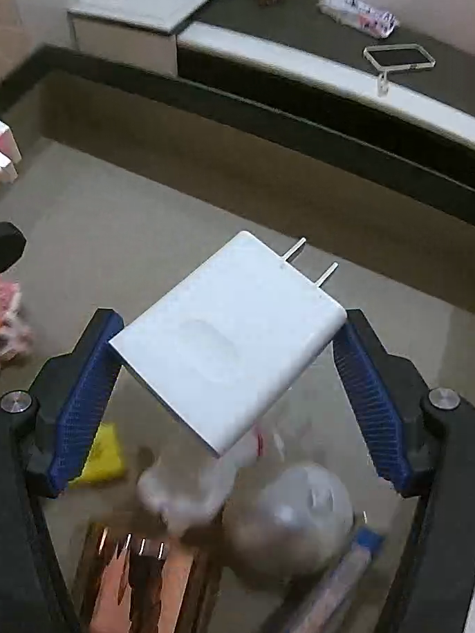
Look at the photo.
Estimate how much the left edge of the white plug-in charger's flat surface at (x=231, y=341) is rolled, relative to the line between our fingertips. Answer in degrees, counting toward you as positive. 1
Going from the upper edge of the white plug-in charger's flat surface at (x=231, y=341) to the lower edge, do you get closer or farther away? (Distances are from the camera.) closer
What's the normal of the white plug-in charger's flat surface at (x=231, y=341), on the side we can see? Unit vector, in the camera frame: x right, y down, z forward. x=0.04, y=-0.35, z=-0.94
